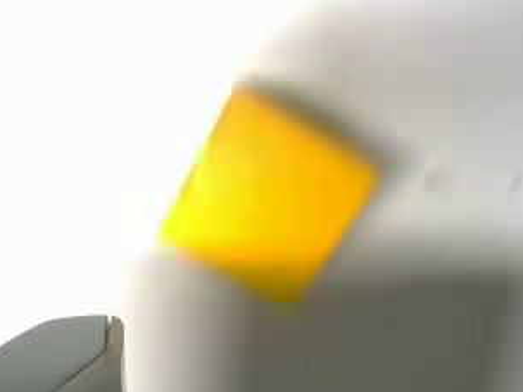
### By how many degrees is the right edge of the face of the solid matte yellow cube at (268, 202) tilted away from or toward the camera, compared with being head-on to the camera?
10 degrees away from the camera.

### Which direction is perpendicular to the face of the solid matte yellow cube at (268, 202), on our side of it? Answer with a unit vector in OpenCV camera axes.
[0.16, 0.09, -0.98]

